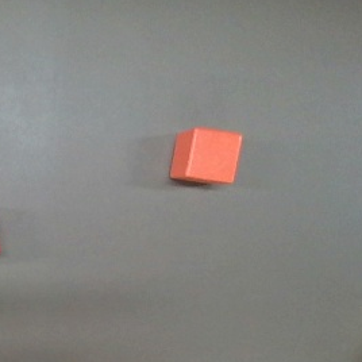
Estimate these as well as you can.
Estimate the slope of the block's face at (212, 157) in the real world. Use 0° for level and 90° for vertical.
1 degree
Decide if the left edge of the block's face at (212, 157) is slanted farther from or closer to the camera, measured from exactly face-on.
Closer
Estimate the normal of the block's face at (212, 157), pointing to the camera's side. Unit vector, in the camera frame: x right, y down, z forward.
x=0.34, y=0.01, z=-0.94
